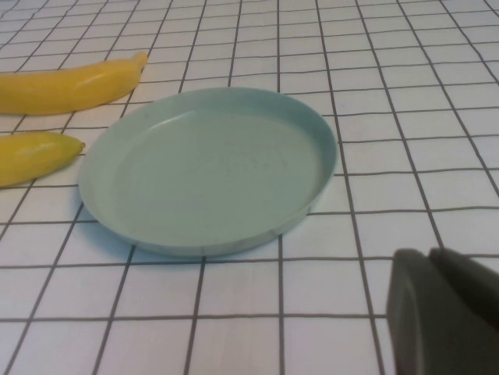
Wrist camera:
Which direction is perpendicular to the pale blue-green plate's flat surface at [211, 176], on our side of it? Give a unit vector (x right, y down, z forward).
x=-0.09, y=-0.76, z=-0.64

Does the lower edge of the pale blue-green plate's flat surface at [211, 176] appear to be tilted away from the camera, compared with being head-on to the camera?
nope

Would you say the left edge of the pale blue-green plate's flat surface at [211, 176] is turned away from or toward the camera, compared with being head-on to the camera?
away

